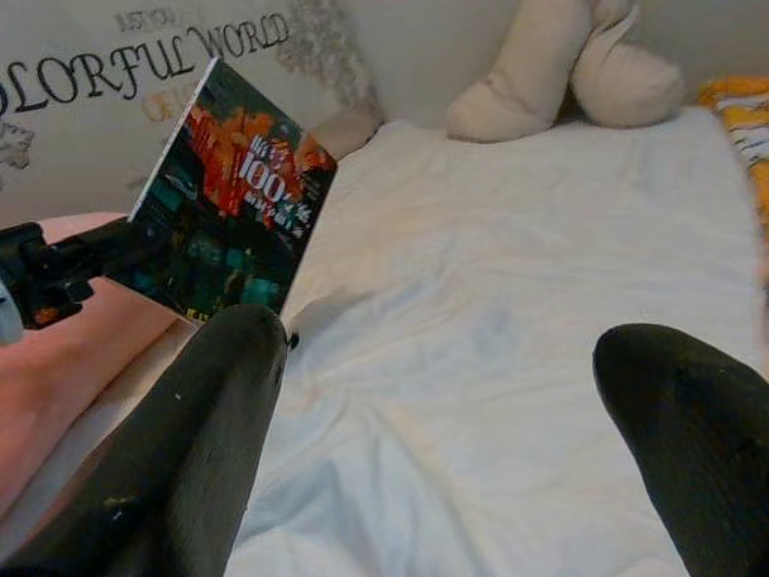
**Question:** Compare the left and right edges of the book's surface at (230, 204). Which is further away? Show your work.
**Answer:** Normal (right, down, forward): (0.71, 0.00, -0.70)
Result: right

